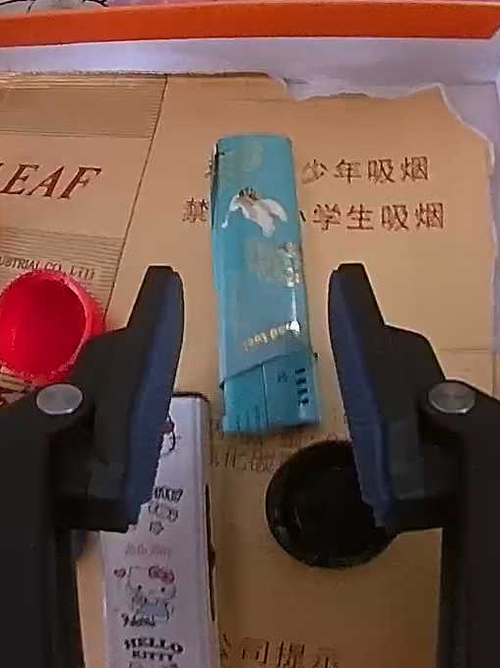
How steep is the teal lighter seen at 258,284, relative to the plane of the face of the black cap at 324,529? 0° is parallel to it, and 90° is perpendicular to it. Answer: 1 degree
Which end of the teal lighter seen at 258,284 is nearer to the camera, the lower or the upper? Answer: the lower end
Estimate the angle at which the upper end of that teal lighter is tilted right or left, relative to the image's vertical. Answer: 5 degrees left
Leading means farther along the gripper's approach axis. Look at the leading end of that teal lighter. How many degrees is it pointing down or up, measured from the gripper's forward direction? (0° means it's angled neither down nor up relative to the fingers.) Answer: 38 degrees up
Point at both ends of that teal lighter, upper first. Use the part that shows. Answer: 247,134 and 271,434
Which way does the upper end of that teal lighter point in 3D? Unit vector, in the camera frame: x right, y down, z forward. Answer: [-0.07, -0.95, 0.31]
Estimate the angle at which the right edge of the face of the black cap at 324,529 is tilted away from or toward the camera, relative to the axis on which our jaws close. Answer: 13 degrees toward the camera
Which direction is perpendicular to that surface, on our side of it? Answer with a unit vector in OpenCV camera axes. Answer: [-0.24, -0.27, -0.93]
